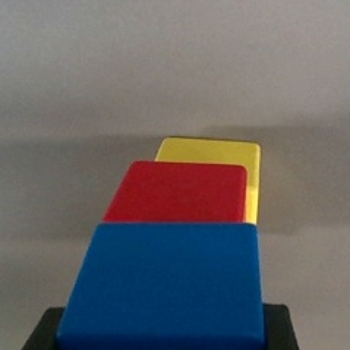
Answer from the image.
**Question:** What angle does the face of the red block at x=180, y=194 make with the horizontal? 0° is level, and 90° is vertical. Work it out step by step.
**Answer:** Normal (right, down, forward): x=-0.06, y=-0.89, z=-0.45
Up: x=-0.15, y=0.46, z=-0.88
Result: 90°

